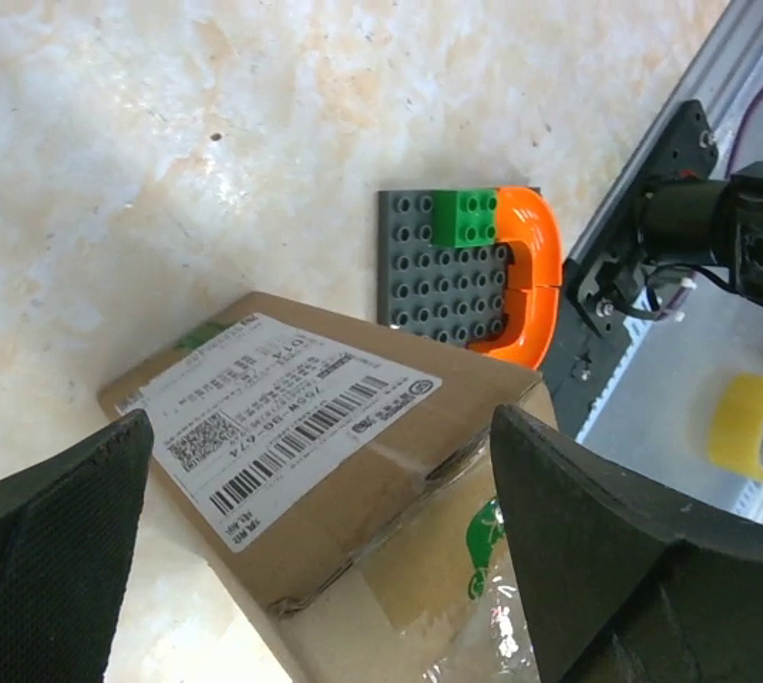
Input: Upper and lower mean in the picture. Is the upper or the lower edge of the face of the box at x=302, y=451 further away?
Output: upper
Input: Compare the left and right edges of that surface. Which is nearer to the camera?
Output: right
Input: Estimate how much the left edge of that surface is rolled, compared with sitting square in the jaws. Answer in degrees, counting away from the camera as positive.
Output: 22
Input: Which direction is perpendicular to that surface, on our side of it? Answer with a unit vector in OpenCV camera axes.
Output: [-0.33, -0.80, -0.50]
